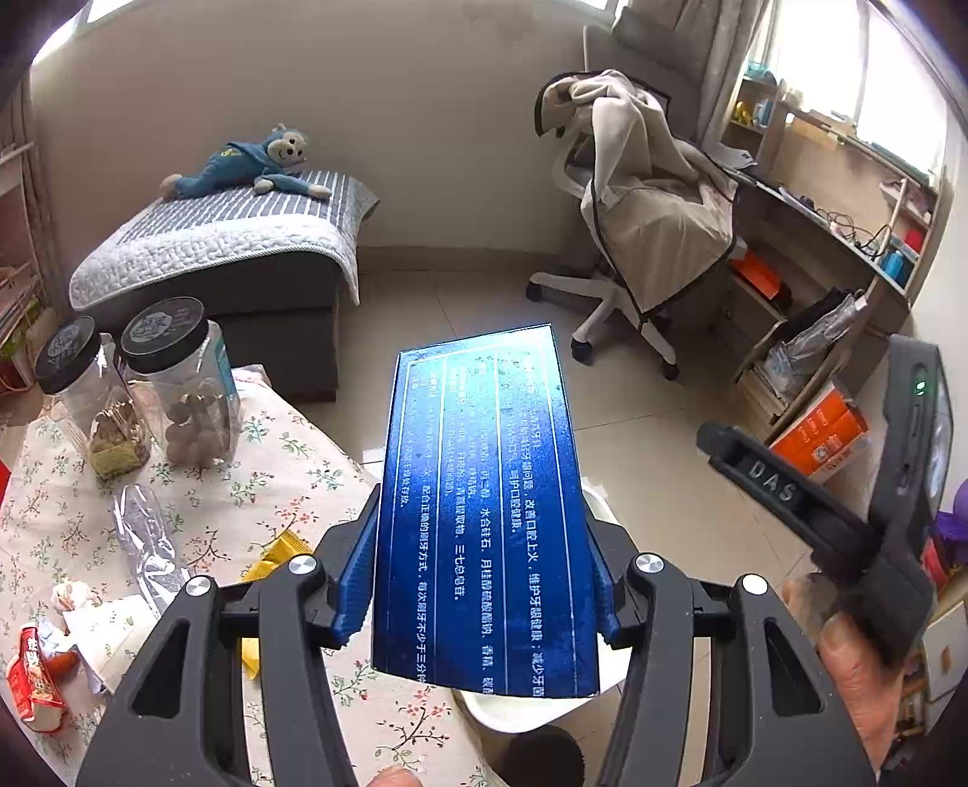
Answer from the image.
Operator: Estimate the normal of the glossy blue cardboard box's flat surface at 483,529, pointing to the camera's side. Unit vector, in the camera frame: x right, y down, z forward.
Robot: (-0.26, -0.60, -0.76)
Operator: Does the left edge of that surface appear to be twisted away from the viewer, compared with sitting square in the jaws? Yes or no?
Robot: Yes.
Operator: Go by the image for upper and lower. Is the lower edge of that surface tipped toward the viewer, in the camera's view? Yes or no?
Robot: Yes.
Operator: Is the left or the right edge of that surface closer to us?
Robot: The right edge.
